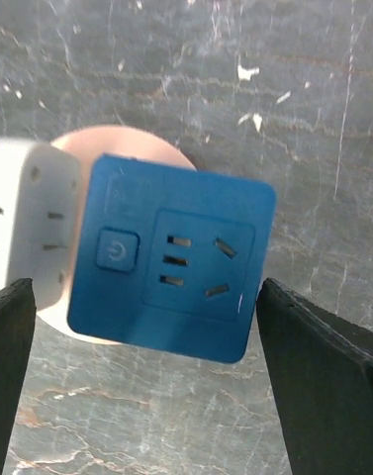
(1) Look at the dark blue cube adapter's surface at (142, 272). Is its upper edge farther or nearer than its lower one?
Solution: Nearer
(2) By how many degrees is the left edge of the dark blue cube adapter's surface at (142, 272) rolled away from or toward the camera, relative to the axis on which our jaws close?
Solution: 3 deg away
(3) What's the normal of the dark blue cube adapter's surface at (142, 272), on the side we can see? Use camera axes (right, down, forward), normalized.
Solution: [0.03, 0.08, -1.00]
